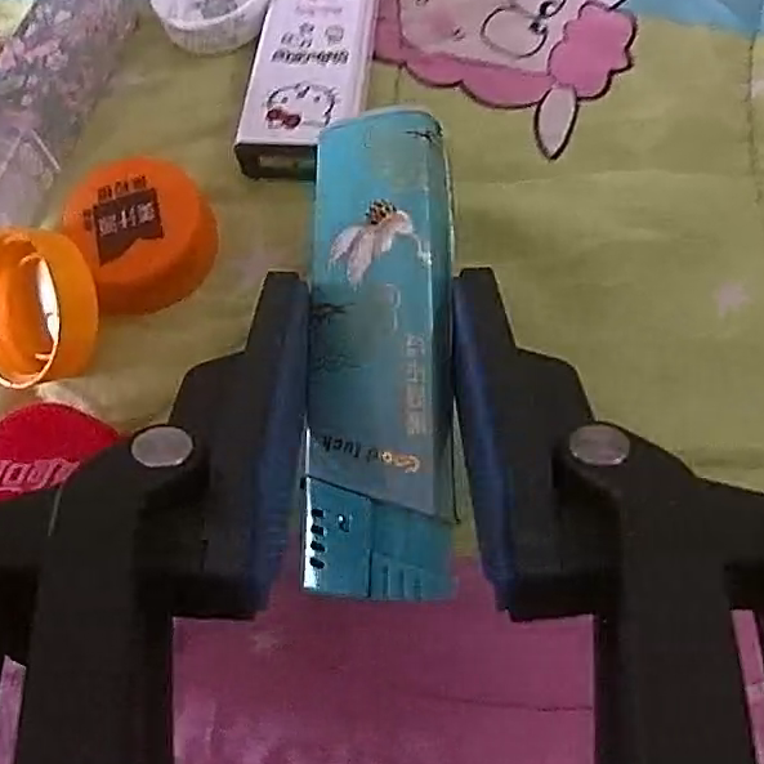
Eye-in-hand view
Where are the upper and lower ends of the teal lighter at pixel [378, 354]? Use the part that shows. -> [388, 106] and [367, 599]
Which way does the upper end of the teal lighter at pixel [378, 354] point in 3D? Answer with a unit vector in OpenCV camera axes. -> [0.04, -0.97, 0.22]
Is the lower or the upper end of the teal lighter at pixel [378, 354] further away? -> upper
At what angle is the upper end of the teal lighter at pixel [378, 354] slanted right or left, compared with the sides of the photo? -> right by 2°
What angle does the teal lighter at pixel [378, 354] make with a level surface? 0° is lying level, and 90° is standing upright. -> 5°
